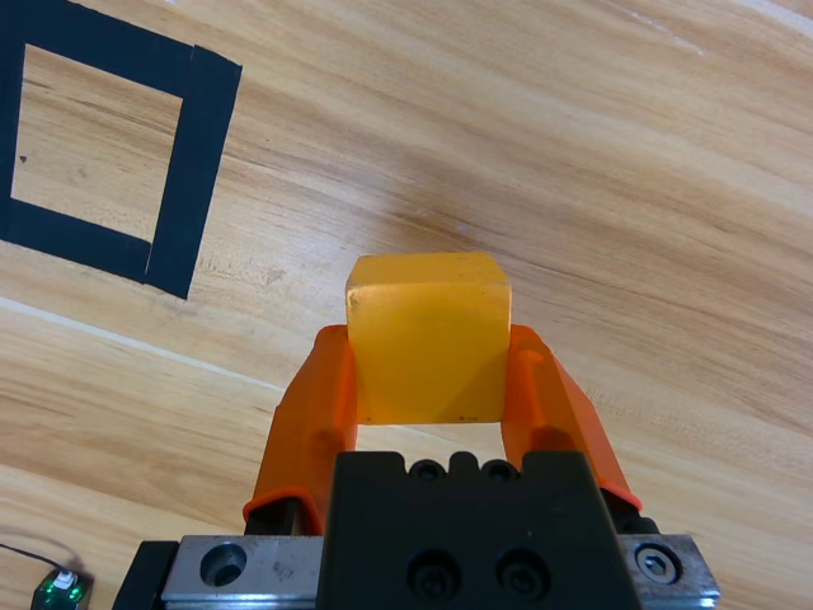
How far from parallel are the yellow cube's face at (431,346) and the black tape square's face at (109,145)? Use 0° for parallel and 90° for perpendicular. 4 deg
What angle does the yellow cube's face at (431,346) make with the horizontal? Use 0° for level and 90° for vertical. 4 deg
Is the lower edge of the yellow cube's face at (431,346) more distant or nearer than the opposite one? More distant
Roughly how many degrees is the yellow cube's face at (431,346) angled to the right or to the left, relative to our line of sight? 0 deg
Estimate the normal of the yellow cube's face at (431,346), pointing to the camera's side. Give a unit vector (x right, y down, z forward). [-0.04, 0.36, -0.93]
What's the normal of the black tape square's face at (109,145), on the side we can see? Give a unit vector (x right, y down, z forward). [-0.01, 0.30, -0.95]
